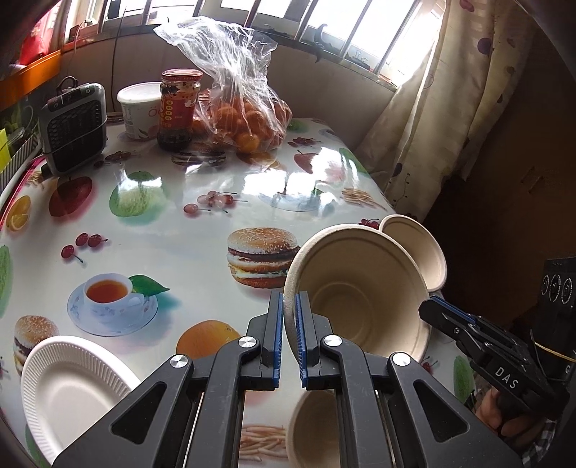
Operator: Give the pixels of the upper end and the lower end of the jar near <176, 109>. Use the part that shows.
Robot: <182, 68> and <174, 151>
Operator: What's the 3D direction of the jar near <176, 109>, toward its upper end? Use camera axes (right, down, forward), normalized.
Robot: [0.32, -0.62, -0.72]
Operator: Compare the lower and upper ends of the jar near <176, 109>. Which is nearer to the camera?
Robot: the upper end
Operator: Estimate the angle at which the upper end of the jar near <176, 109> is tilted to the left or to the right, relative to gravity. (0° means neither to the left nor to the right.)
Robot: 0 degrees
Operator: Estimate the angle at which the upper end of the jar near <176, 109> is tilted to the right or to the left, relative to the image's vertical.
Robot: 6 degrees to the right
